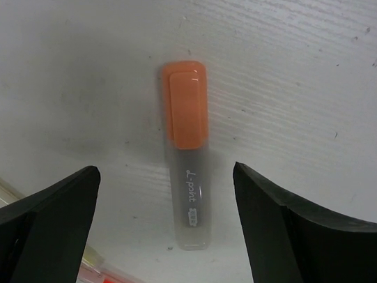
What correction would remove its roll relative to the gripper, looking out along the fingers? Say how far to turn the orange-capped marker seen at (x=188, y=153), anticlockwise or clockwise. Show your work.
Ends: upper (x=183, y=61); lower (x=194, y=249)
Axis, lower to upper (right, down, forward): [-0.05, -0.87, -0.49]
Fingers: [-0.03, -0.78, 0.62]
Result: turn it clockwise by 4 degrees
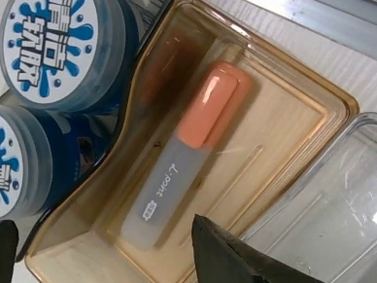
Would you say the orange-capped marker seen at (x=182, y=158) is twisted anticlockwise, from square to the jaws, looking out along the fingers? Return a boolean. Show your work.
Ends: upper (x=235, y=66); lower (x=132, y=244)
Axis, lower to upper (right, down, forward): [0.47, -0.83, -0.29]
Fingers: [-0.13, -0.71, 0.70]
Result: false
